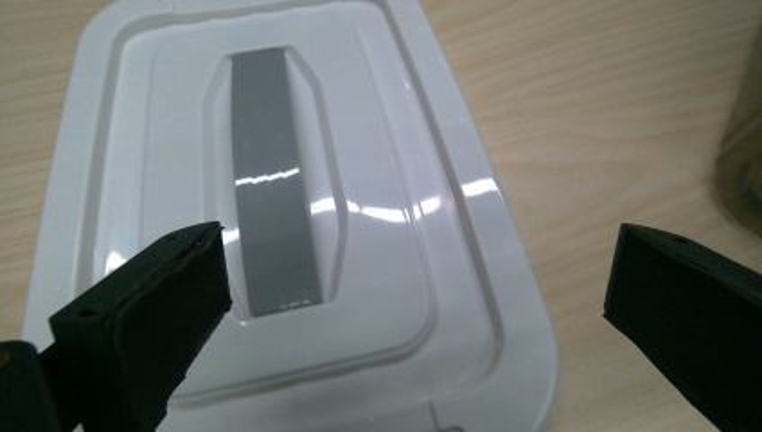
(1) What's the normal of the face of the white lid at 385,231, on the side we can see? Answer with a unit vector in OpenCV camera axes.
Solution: x=0.01, y=-0.41, z=-0.91
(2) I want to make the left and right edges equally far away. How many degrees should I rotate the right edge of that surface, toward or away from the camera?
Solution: Turn it 1° toward the camera.
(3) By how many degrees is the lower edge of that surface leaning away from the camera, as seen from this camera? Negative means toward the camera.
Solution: -22
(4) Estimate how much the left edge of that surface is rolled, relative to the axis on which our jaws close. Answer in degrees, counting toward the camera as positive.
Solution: 1
